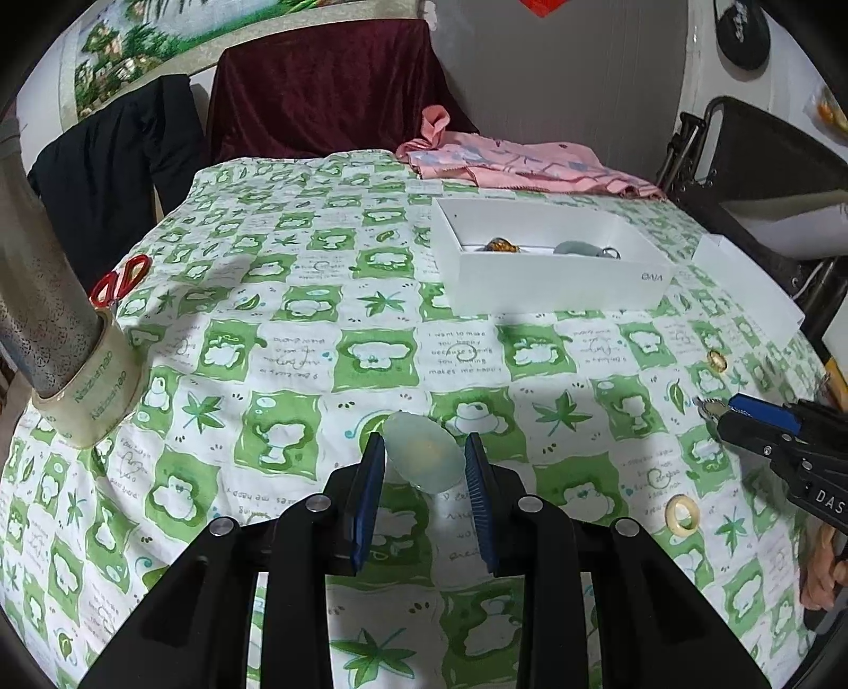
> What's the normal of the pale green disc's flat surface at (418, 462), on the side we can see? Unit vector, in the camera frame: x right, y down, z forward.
x=0.03, y=-0.44, z=-0.90
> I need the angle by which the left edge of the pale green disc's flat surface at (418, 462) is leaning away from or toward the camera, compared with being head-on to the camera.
Toward by 1°.
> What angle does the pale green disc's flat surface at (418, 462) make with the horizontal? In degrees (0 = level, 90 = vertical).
19°.
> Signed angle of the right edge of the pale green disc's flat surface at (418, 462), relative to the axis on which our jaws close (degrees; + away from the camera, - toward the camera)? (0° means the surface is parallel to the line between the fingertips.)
1
